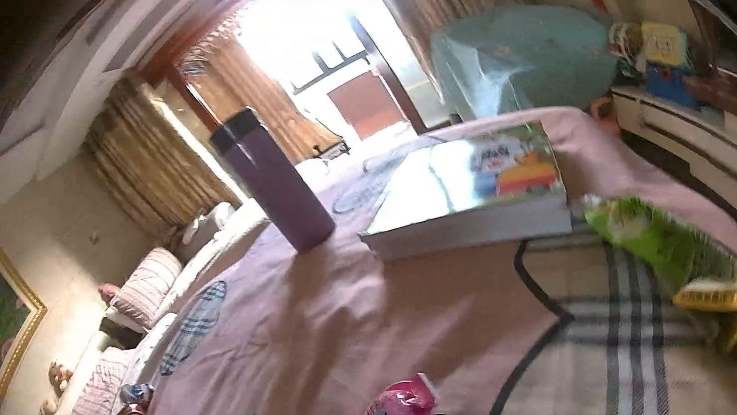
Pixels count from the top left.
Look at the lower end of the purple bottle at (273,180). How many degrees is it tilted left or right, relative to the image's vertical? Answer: Right by 36°
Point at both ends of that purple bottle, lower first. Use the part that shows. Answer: (319,244) and (229,118)
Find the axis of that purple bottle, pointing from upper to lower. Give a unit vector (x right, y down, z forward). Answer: x=0.50, y=0.83, z=0.26
